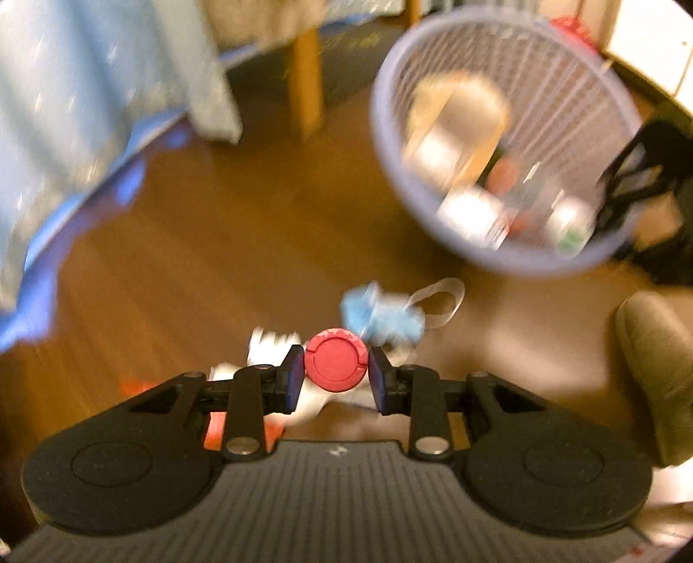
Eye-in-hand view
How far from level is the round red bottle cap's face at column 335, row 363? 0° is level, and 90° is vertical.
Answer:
14°
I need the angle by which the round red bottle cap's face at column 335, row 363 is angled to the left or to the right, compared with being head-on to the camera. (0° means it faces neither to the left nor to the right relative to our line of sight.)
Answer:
5° left
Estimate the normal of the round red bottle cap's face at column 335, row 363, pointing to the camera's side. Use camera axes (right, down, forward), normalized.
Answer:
(-0.05, -0.24, -0.97)
